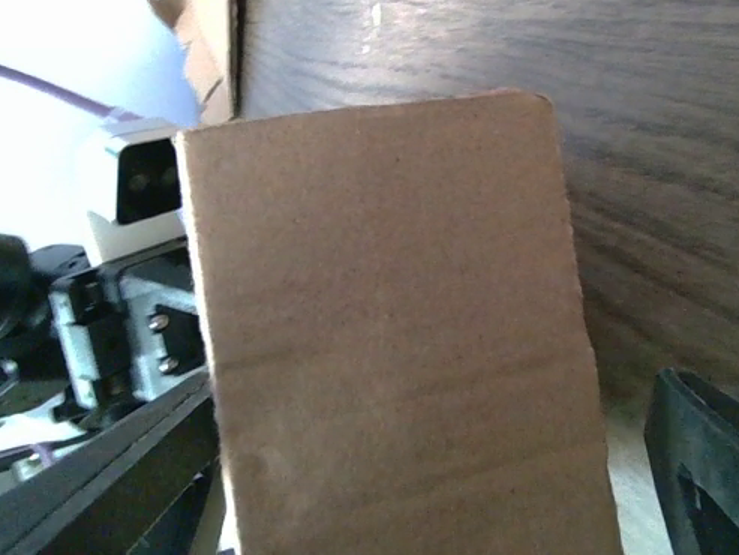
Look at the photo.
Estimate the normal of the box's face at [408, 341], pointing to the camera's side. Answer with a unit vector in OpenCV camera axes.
x=0.05, y=0.07, z=-1.00
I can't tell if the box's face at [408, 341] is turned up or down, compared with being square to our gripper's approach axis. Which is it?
Up.
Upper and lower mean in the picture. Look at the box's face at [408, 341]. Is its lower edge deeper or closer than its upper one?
Deeper.
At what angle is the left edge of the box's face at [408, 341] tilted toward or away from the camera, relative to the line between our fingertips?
10° toward the camera.
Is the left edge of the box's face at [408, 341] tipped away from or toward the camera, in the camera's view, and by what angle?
7° toward the camera.
